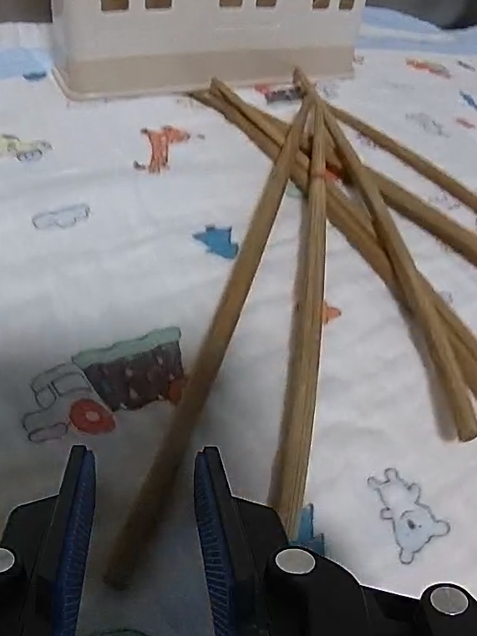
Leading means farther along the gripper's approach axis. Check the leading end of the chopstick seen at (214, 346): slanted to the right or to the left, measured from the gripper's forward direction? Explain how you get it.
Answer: Ends: upper (303, 102); lower (112, 586)
Axis, lower to upper (right, down, forward): x=0.27, y=-0.73, z=0.63
Fingers: x=-0.19, y=-0.24, z=0.95
Result: to the right
